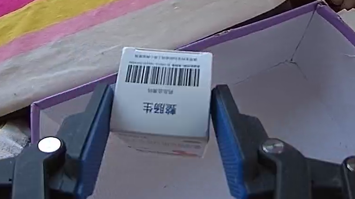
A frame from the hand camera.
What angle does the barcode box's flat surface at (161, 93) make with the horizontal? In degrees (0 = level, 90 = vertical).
8 degrees
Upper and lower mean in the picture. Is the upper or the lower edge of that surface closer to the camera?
The lower edge
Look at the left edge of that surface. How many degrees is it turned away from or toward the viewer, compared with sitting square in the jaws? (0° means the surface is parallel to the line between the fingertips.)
Away from the viewer by 7 degrees
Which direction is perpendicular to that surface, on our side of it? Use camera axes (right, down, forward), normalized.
(-0.07, -0.27, -0.96)
